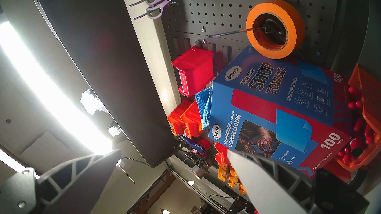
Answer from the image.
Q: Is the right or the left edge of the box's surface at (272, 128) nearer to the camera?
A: Right.
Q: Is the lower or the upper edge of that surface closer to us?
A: Upper.
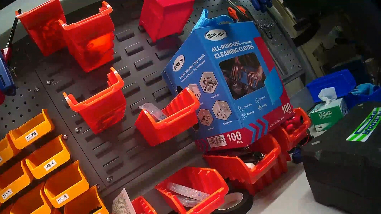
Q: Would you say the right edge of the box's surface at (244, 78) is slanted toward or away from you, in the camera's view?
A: Away.
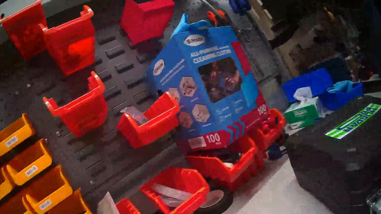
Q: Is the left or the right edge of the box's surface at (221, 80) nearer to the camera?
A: Left.
